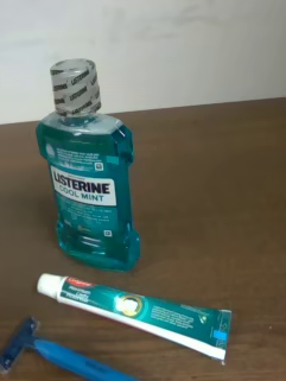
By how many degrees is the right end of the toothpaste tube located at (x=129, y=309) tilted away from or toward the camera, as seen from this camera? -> Toward by 13 degrees
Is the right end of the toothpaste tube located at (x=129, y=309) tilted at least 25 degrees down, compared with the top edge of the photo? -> No
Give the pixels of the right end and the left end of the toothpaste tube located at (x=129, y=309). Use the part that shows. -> (x=228, y=338) and (x=38, y=281)
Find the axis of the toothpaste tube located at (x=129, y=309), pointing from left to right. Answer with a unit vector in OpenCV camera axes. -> x=0.95, y=0.17, z=-0.25
